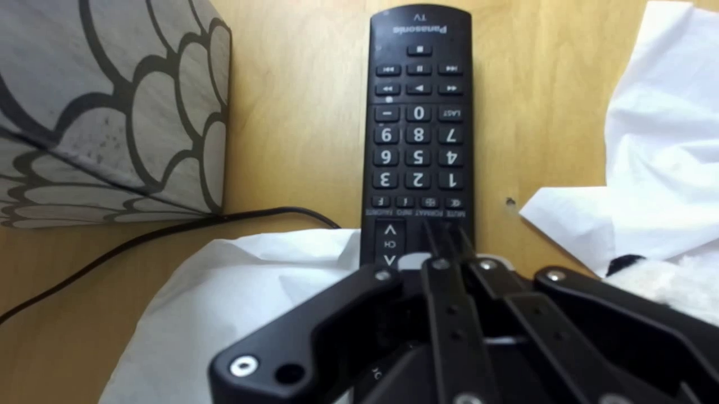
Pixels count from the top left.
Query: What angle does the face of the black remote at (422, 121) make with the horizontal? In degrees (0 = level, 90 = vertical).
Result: 2°
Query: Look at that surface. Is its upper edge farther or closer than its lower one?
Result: Farther
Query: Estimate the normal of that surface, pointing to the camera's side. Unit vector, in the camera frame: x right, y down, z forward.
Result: x=-0.09, y=-0.21, z=-0.97
